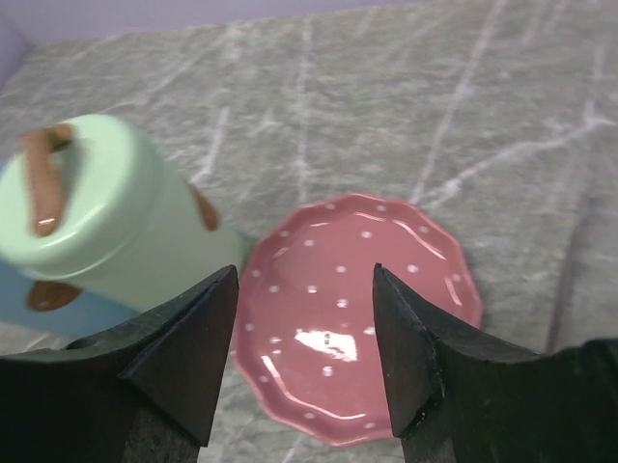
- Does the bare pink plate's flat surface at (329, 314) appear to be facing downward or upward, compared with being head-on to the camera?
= Upward.
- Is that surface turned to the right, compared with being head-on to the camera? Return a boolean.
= False
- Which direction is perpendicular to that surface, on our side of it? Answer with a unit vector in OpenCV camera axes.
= x=-0.28, y=-0.44, z=-0.86
